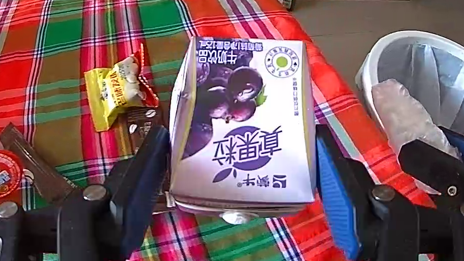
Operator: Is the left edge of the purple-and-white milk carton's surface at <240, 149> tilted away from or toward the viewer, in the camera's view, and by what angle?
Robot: 2 deg toward the viewer
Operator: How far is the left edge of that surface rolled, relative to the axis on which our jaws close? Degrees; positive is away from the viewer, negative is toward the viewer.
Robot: 0
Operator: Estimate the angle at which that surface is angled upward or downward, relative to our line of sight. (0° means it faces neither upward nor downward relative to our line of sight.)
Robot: 23 deg upward
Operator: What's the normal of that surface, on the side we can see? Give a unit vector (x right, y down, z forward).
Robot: (0.01, -0.44, -0.90)
